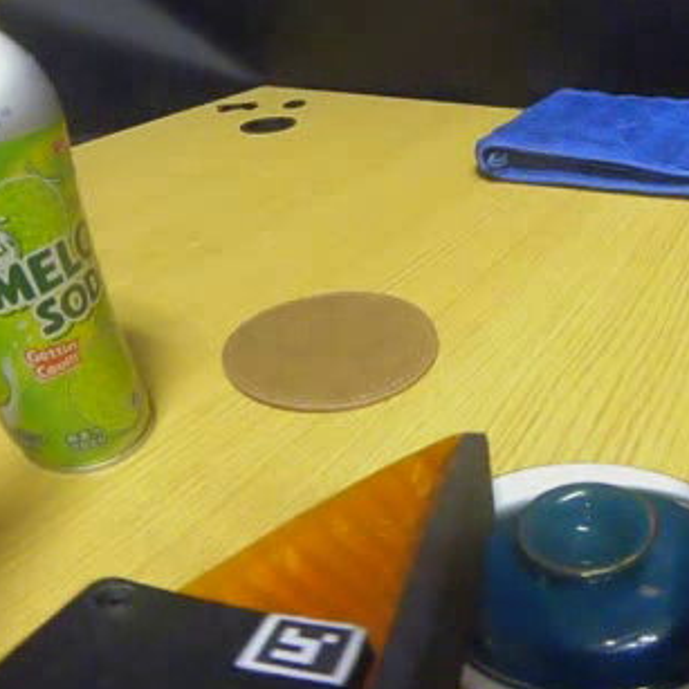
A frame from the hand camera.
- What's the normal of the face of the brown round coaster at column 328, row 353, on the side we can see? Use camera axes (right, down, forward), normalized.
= [-0.14, -0.82, -0.55]
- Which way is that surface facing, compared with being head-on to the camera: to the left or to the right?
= left
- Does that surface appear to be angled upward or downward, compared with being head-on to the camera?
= up
